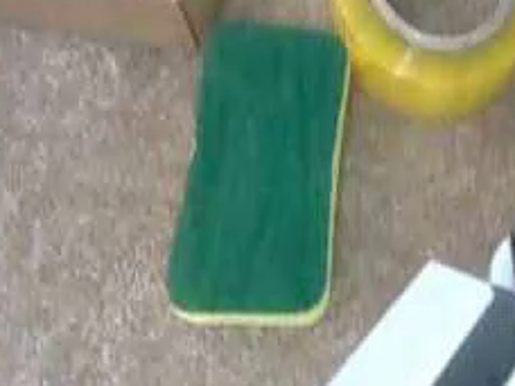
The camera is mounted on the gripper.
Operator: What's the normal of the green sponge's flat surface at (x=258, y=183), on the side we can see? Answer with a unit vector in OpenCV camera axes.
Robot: x=-0.07, y=-0.21, z=-0.98
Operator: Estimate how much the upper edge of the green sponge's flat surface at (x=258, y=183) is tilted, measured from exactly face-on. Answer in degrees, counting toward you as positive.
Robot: -12
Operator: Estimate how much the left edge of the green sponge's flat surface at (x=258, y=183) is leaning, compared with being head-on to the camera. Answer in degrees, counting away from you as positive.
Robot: 4
